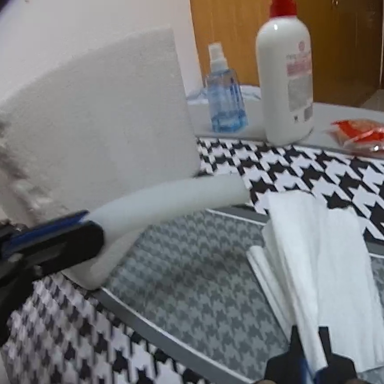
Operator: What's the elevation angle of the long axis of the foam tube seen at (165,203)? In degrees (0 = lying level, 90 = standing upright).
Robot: 8°.
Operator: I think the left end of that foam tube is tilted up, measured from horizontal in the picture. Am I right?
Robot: Nope.
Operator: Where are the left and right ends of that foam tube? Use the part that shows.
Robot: (86,229) and (247,183)
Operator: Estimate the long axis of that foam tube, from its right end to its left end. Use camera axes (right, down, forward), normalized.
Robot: x=-0.98, y=0.22, z=-0.01
